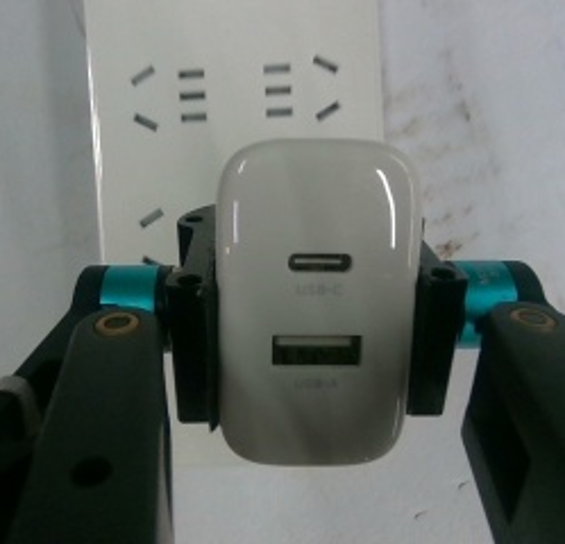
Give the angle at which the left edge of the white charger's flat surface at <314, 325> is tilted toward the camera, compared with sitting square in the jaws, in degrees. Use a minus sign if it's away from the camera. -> -2
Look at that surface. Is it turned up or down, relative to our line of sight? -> Down.
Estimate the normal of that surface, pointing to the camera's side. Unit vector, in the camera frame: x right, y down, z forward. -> (0.02, 0.17, -0.99)
